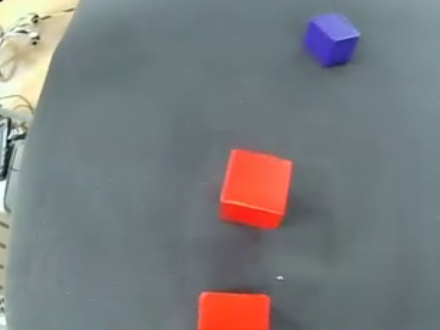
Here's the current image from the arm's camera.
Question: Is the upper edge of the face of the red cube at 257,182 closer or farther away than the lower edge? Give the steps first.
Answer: Normal (right, down, forward): (-0.02, -0.45, -0.89)
Result: farther away

